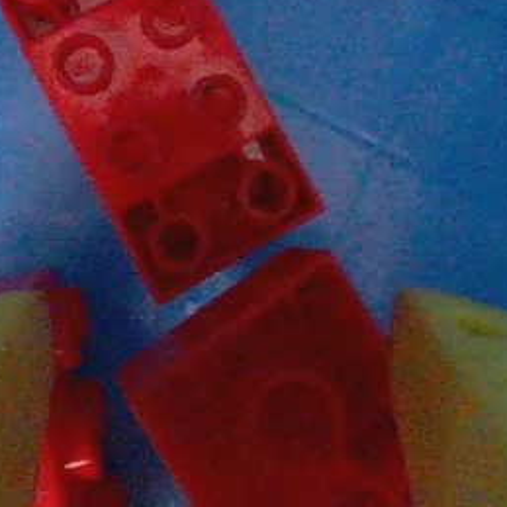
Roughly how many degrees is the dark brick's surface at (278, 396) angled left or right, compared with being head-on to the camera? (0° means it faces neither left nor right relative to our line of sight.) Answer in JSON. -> {"direction": "right", "degrees": 7}
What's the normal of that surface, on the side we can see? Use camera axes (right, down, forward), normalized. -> (0.09, 0.04, -0.99)
